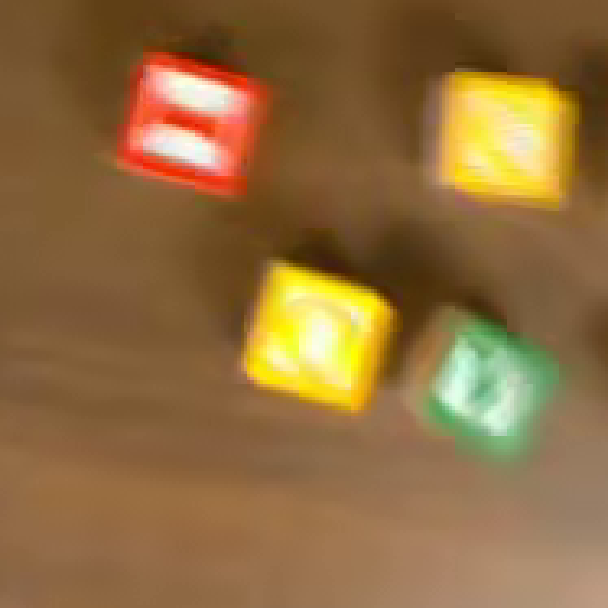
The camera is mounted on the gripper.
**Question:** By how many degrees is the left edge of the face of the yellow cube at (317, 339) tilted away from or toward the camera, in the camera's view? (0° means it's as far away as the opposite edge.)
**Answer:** 6 degrees toward

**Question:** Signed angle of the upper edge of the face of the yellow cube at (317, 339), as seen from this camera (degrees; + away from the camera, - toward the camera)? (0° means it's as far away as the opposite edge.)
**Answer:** -10

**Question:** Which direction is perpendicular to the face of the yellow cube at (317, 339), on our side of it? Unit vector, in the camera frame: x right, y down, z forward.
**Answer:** (0.08, 0.13, -0.99)

